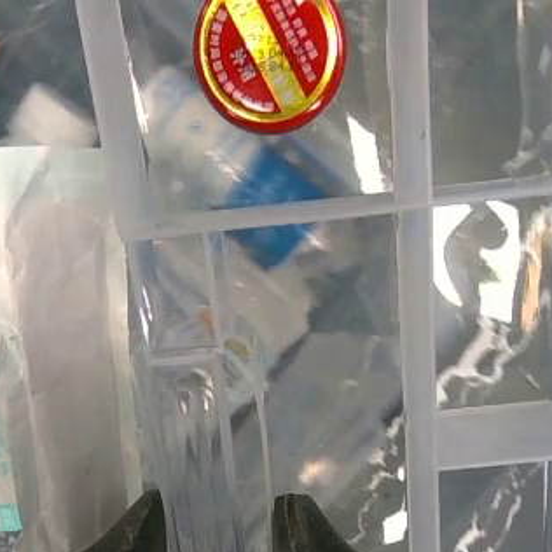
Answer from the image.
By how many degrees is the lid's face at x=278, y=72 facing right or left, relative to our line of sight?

0°.

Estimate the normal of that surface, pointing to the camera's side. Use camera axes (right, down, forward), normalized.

x=0.00, y=0.15, z=-0.99

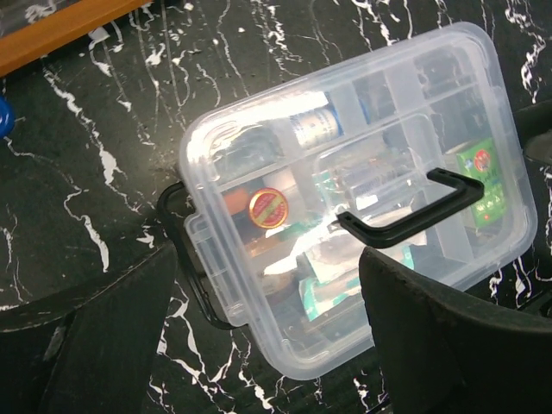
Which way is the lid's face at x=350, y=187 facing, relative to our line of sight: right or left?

Right.

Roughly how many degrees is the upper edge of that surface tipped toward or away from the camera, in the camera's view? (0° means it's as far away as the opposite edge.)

Toward the camera by 1°.

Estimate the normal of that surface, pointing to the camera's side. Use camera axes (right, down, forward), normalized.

x=0.30, y=0.07, z=-0.95

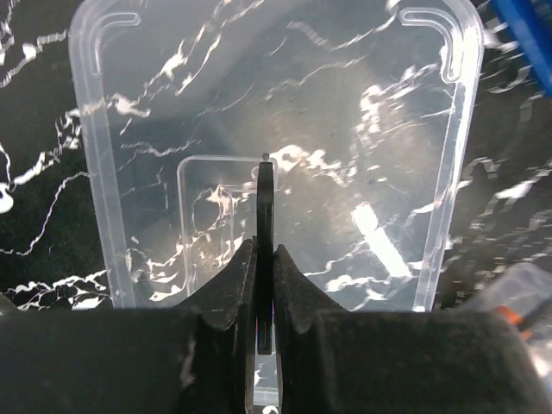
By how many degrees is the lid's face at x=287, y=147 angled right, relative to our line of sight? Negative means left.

13

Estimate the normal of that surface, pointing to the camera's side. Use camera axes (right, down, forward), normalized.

x=0.20, y=0.24, z=-0.95

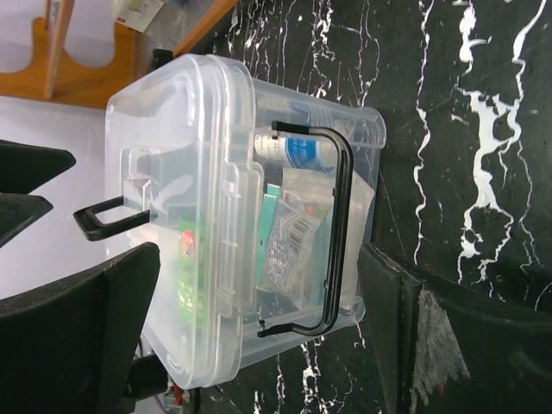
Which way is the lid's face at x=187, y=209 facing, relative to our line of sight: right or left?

Left.

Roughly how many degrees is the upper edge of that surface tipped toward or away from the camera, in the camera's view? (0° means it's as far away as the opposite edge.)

Toward the camera by 4°.

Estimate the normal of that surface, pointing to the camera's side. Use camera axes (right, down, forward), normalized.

x=-0.77, y=0.02, z=-0.63

